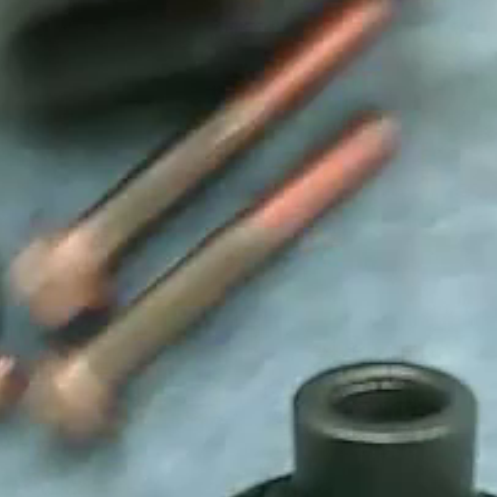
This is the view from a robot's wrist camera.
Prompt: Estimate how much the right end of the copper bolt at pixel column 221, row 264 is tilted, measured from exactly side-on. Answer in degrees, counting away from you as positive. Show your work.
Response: Ends: right column 394, row 119; left column 38, row 418
Axis, left to right (right, down, forward): x=0.76, y=-0.65, z=-0.06
Result: -5

